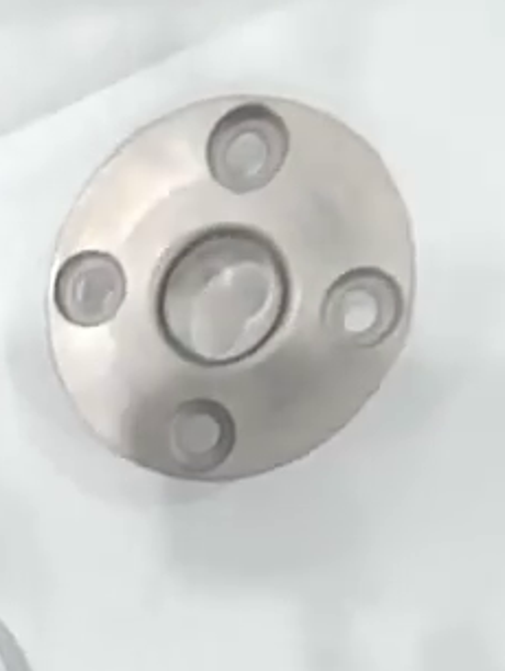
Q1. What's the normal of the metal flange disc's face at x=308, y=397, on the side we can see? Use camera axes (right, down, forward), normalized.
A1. x=0.00, y=-0.02, z=-1.00

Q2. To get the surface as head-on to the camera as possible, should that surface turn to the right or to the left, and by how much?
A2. turn it 3 degrees left

